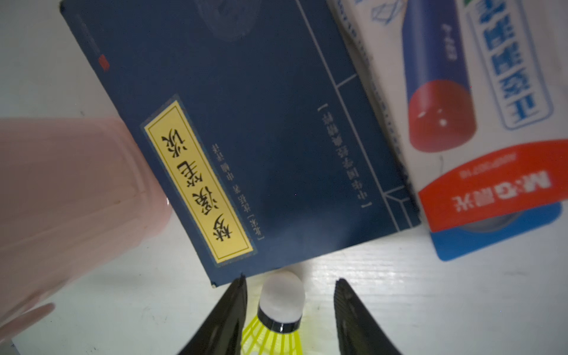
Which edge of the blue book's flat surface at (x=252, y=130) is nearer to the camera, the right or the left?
Right.
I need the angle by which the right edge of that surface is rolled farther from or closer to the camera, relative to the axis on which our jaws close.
17° closer.
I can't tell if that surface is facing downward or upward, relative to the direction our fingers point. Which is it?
Up.
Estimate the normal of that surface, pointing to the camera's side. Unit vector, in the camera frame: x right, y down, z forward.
x=-0.30, y=0.27, z=-0.92
